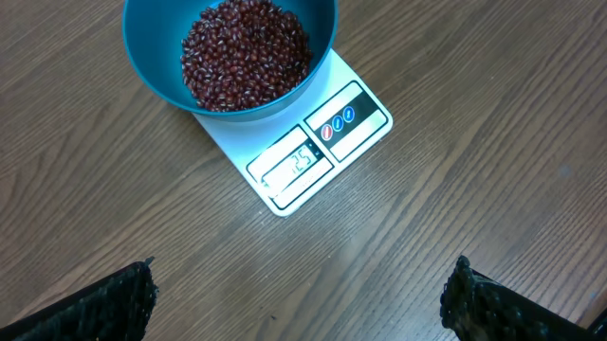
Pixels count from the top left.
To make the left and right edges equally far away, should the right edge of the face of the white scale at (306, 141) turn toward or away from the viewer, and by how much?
turn it toward the viewer by 3°
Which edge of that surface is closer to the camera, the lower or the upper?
lower
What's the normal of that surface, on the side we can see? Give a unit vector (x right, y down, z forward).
x=0.04, y=-0.12, z=-0.99
